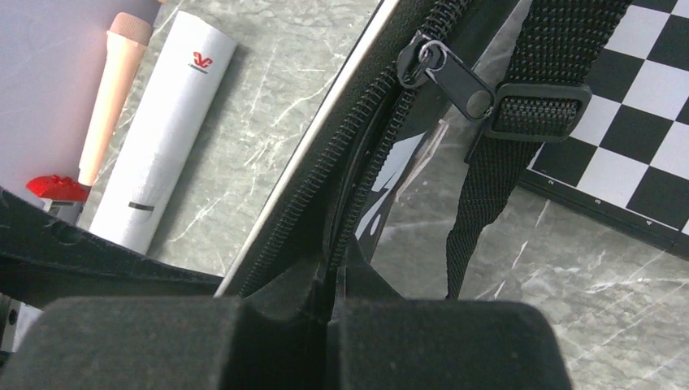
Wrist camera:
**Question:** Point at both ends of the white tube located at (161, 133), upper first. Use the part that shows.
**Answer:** (208, 23) and (113, 246)

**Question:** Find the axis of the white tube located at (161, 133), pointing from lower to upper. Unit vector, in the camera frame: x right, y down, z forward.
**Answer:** [0.44, -0.89, -0.12]

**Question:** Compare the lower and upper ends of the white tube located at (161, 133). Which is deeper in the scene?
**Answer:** lower

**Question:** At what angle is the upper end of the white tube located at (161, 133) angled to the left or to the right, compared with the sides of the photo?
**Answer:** right by 23°

